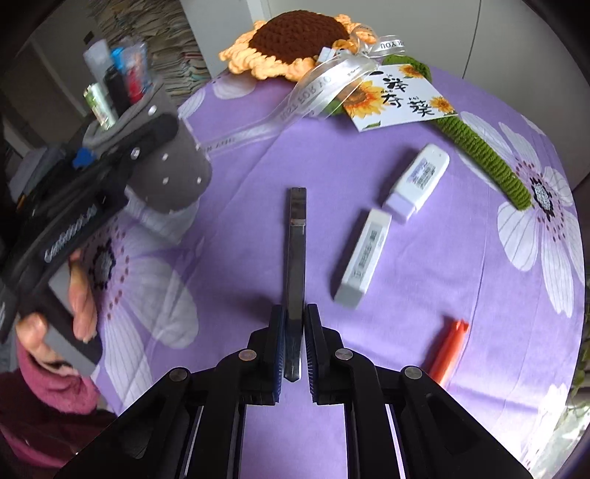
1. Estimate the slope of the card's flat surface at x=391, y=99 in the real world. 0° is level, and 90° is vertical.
10°
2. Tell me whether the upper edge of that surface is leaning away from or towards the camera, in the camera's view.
away
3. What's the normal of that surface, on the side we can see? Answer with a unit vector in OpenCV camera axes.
x=-0.18, y=-0.23, z=-0.96
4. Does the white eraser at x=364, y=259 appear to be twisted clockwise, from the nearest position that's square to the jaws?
yep
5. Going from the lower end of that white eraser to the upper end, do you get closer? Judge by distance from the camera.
nope
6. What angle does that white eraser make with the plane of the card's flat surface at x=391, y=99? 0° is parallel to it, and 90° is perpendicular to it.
9°
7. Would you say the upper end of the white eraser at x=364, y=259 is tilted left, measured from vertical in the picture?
nope
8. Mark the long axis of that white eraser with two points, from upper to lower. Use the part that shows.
x=381, y=210 and x=345, y=306
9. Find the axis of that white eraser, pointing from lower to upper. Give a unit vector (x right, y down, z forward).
x=0.42, y=-0.85, z=0.30
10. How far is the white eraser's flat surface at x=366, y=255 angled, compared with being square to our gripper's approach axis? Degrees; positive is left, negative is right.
7
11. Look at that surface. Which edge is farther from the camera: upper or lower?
upper
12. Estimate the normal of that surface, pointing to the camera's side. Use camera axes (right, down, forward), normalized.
x=-0.09, y=-0.40, z=-0.91
